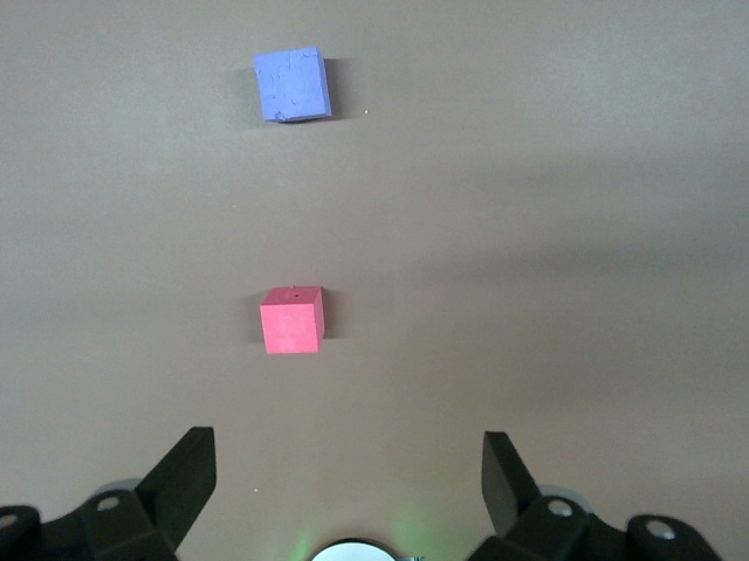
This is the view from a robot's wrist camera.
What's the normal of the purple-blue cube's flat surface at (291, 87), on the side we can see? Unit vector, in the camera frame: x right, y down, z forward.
x=-0.01, y=0.32, z=-0.95
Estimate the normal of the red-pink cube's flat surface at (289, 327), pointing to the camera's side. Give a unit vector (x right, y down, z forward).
x=-0.02, y=0.29, z=-0.96
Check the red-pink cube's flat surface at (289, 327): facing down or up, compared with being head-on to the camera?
down
